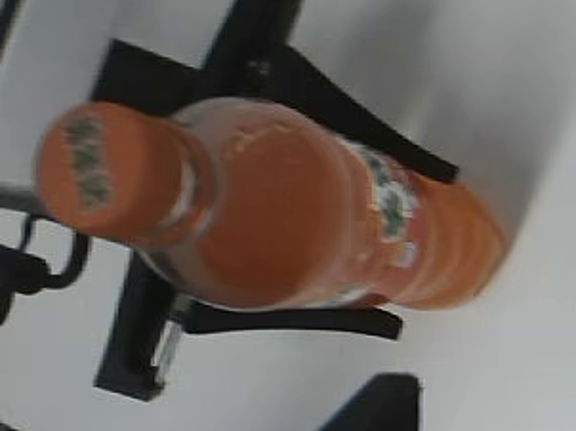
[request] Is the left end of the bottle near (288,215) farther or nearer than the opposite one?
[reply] Nearer.
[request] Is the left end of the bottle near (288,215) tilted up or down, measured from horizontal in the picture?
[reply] Up.
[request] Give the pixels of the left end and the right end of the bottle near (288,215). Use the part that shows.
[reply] (36,161) and (501,262)
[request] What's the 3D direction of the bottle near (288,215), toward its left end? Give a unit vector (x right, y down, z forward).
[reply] x=-0.59, y=-0.13, z=-0.80
